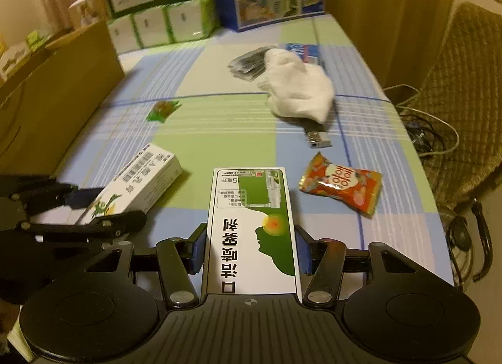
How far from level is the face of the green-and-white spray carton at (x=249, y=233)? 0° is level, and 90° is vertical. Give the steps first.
Normal (right, down, forward): (-0.01, -0.67, -0.74)
Up: (-0.08, -0.55, -0.83)
Result: 9°
